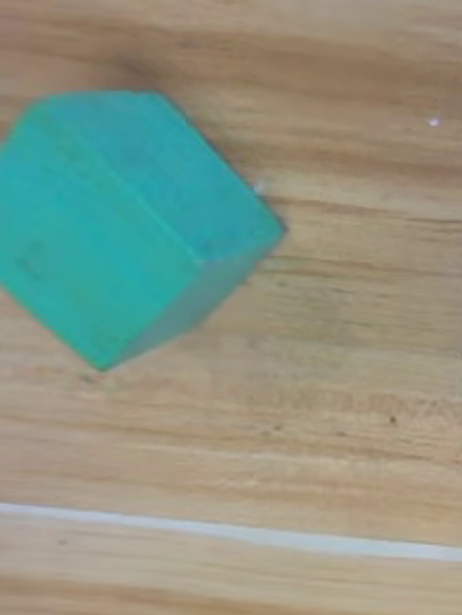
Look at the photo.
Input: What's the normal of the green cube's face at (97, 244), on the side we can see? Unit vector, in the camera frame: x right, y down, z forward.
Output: x=-0.48, y=0.27, z=-0.83
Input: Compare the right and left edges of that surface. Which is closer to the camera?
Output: Right.
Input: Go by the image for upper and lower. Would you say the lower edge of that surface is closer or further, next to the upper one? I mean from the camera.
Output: Further.
